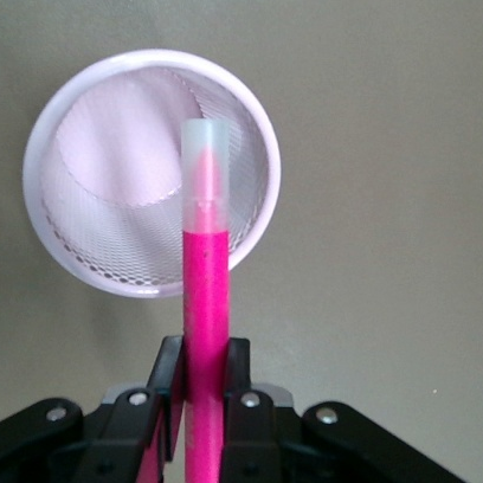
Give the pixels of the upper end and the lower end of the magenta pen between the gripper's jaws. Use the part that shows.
column 204, row 119 and column 206, row 482
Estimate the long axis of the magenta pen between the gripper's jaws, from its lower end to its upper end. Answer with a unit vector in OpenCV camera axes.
x=0.00, y=-0.99, z=-0.17
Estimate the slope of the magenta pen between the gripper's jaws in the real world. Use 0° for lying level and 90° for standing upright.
13 degrees
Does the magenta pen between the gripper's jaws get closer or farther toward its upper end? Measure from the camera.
Closer
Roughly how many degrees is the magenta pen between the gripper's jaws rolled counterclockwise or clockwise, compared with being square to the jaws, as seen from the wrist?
Clockwise by 1 degree
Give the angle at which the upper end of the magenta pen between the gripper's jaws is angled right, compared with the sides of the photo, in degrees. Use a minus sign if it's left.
0
